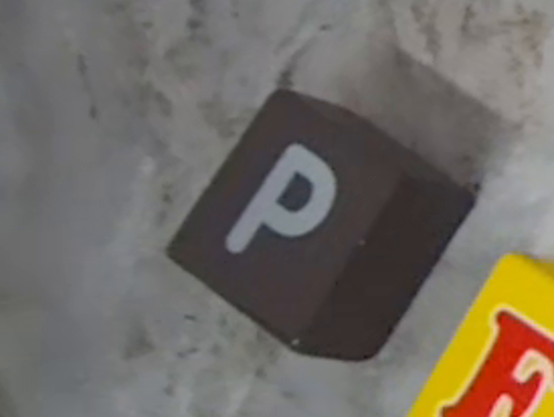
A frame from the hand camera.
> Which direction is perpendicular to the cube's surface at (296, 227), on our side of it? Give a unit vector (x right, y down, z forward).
(-0.70, -0.21, -0.68)
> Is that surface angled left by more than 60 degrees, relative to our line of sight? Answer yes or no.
no
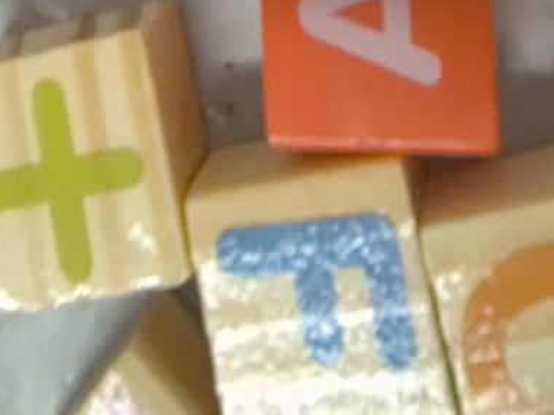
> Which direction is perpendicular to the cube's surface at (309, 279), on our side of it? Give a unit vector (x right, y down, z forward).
(-0.22, 0.40, -0.89)
